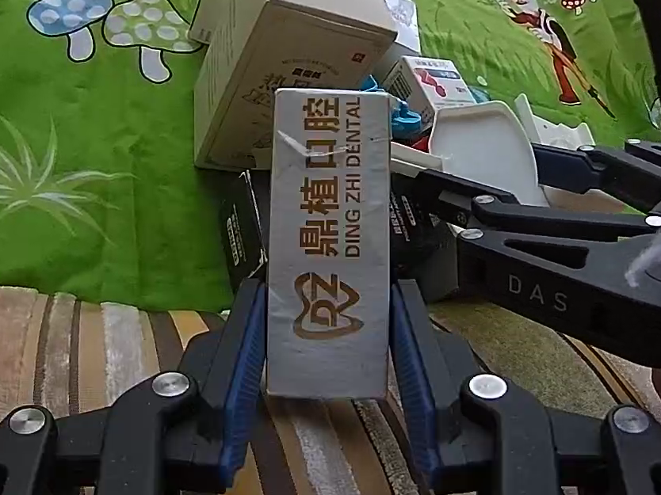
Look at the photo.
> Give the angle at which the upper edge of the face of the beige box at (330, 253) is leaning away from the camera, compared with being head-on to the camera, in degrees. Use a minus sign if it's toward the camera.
5
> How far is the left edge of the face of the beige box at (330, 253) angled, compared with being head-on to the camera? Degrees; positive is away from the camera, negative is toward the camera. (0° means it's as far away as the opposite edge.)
3
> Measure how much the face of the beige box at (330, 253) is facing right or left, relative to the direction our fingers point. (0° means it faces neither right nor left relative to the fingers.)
Left by 5°.
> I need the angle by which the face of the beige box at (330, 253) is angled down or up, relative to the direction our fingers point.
Up by 31°.
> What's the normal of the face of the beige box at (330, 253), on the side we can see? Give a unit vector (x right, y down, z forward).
[-0.06, -0.10, -0.99]
